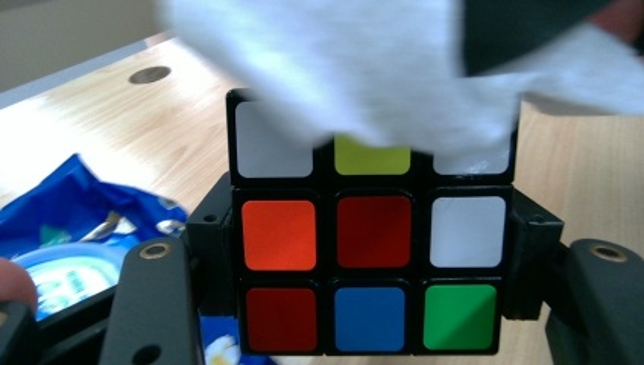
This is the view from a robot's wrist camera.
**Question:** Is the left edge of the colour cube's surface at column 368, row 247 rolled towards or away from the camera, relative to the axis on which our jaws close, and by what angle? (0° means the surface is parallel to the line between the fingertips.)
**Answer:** Away by 2 degrees

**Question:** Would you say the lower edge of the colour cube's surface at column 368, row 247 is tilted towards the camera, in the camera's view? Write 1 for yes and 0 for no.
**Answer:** 0

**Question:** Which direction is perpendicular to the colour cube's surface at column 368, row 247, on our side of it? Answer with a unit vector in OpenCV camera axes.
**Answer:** x=-0.04, y=0.14, z=-0.99

